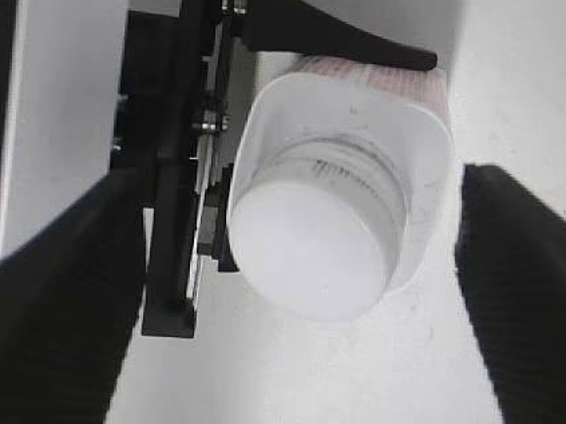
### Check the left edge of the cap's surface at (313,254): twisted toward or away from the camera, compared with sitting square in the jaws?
Away from the camera.

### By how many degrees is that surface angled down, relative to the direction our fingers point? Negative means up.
-7

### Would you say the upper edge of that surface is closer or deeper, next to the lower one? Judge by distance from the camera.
Closer.

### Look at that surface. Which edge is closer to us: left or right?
The right edge.

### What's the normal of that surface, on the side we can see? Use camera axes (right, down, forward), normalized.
(-0.29, 0.47, -0.83)

